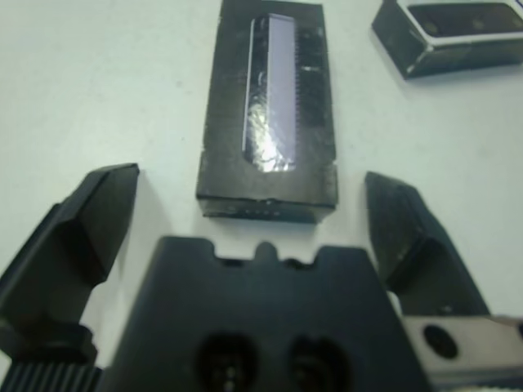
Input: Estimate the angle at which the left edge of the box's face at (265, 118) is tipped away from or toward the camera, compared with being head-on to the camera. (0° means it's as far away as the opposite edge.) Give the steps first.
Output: Normal (right, down, forward): (0.10, -0.31, -0.94)
Result: 8° toward
